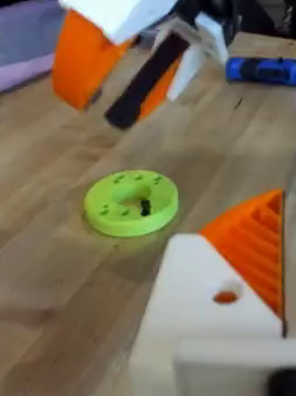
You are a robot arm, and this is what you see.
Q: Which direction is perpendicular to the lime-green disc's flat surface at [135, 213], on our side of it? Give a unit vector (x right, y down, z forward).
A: [-0.13, -0.79, -0.60]
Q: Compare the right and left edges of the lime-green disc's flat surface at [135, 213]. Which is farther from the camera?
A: left
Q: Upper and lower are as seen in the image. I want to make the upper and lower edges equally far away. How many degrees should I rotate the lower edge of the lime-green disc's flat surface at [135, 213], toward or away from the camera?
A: turn it 51 deg away from the camera
